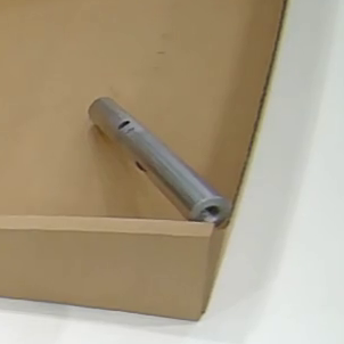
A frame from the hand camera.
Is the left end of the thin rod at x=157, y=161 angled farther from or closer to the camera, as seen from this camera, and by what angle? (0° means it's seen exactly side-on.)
59° farther
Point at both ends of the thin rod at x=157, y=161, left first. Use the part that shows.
x=93, y=101 and x=221, y=225
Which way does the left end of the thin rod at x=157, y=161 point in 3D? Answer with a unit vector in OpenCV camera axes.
[-0.37, -0.41, 0.83]
